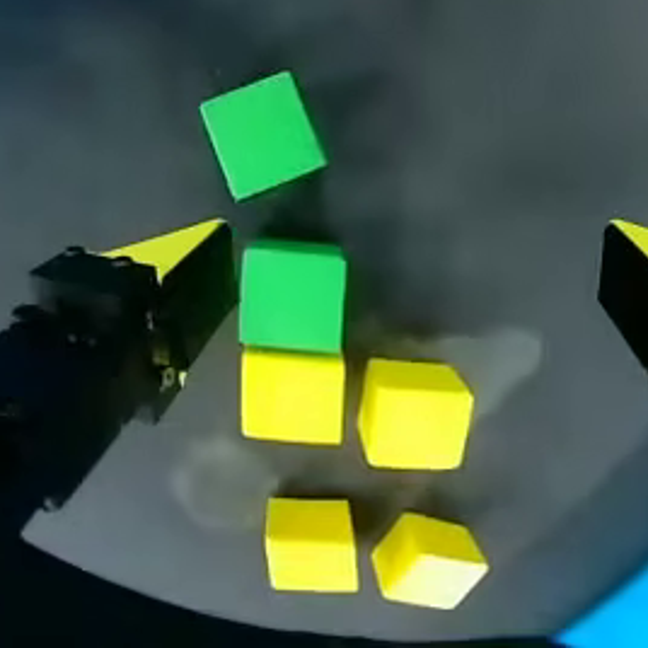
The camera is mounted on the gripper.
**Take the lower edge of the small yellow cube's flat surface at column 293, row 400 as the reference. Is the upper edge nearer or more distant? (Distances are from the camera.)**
Nearer.

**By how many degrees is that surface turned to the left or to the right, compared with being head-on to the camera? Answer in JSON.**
{"direction": "left", "degrees": 4}

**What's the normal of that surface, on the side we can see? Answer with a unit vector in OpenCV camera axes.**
[0.00, 0.32, -0.95]

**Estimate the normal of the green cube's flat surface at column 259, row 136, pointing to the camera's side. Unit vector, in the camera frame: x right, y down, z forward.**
[0.01, 0.31, -0.95]

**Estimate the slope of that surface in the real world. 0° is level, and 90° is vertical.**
2 degrees.

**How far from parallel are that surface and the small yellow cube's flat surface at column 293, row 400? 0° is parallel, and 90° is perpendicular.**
1 degree.

